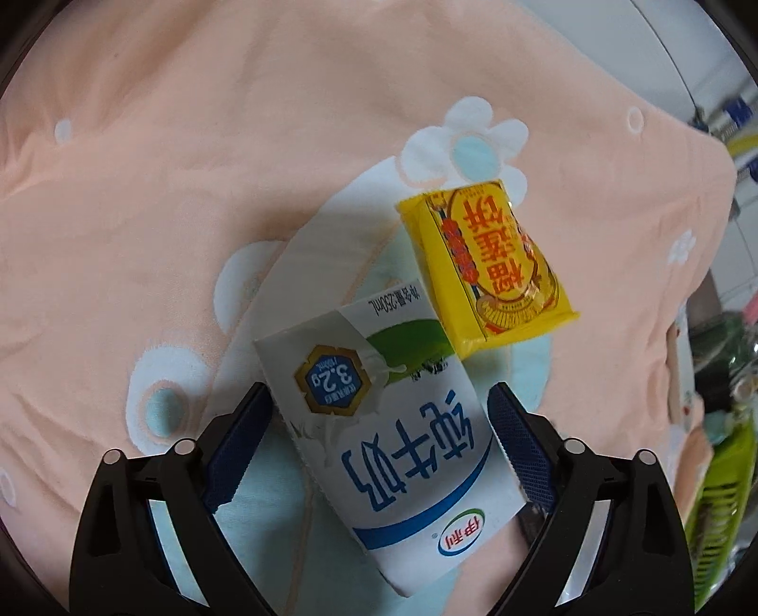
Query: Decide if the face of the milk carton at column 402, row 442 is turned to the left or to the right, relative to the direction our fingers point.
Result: To the right.
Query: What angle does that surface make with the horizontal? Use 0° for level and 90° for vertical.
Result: 2°.
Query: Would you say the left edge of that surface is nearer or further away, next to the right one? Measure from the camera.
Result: Nearer.
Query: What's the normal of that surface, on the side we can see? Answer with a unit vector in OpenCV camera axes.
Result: (0.30, -0.30, -0.90)
